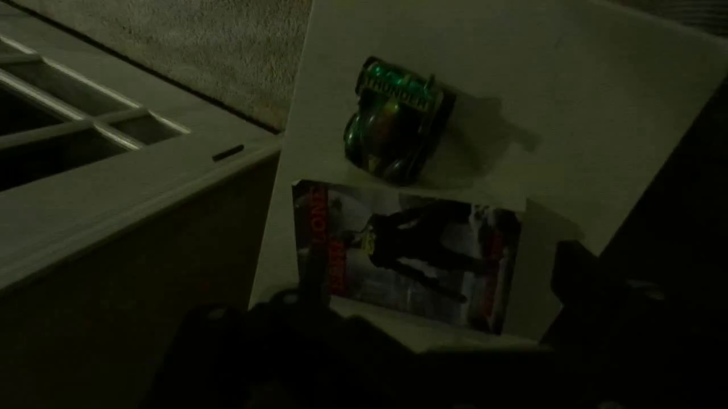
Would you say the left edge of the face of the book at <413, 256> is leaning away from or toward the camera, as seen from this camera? away
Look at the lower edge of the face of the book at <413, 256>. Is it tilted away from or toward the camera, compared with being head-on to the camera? away
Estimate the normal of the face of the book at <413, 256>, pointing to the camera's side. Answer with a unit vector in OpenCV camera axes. [-0.34, 0.39, -0.86]
